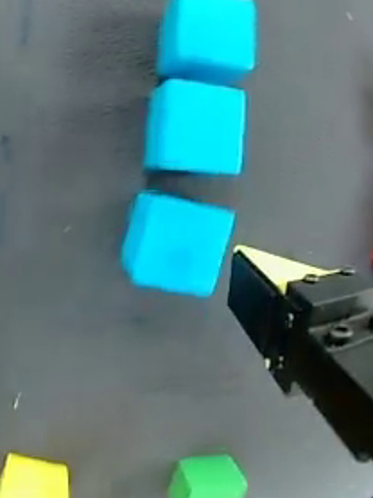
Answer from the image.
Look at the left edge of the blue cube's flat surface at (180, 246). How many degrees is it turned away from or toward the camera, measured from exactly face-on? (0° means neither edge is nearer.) toward the camera by 16 deg
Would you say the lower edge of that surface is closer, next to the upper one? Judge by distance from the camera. no
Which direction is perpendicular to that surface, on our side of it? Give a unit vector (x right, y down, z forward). (0.29, 0.21, -0.93)
